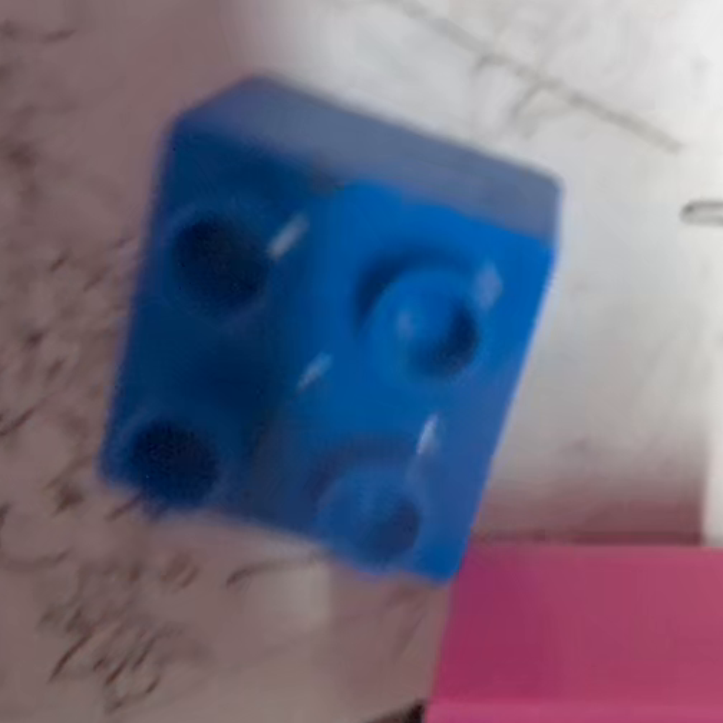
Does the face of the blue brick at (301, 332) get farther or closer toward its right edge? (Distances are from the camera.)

Closer.

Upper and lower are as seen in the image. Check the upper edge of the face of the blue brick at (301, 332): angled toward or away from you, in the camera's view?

Toward me.

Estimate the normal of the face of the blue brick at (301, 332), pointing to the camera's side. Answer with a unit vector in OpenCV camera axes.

(-0.20, 0.40, -0.90)

